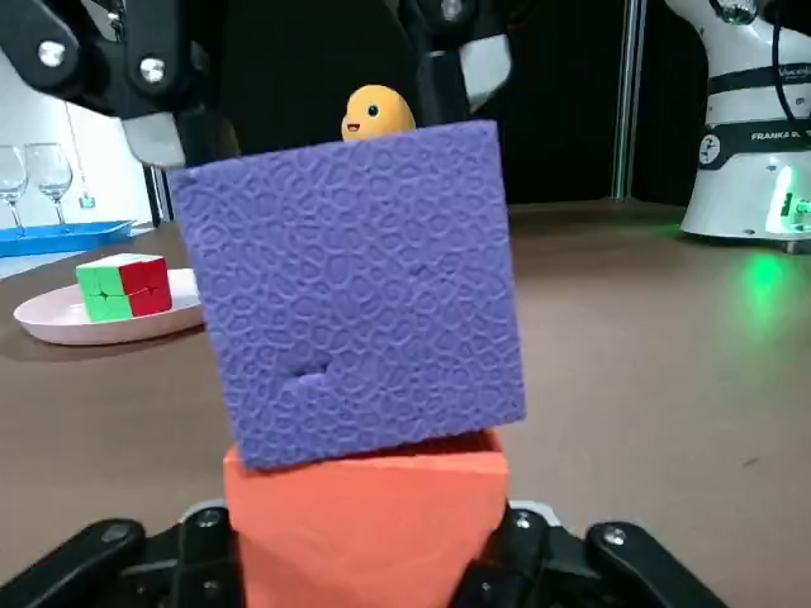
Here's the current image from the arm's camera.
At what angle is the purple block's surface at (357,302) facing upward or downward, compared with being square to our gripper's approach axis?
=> 6° downward
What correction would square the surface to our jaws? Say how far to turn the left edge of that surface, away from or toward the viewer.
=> turn it 8° away from the viewer
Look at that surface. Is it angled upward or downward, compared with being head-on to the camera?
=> downward
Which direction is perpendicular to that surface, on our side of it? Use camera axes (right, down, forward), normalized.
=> (0.12, 0.21, -0.97)
